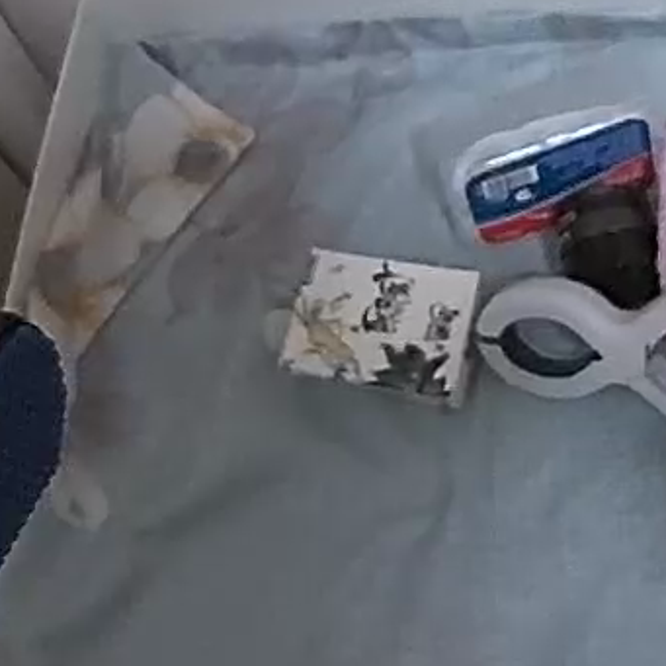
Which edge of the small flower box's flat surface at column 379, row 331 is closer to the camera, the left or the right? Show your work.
Normal (right, down, forward): [-0.26, -0.41, -0.87]
Result: the right edge

